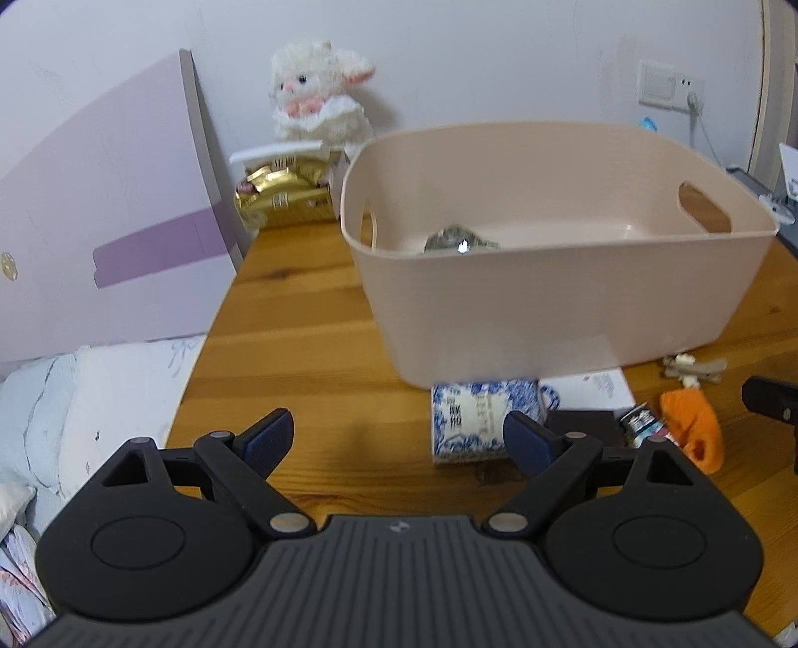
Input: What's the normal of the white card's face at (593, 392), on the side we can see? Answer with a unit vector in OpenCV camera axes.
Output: [-0.16, -0.71, -0.69]
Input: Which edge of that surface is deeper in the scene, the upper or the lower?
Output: upper
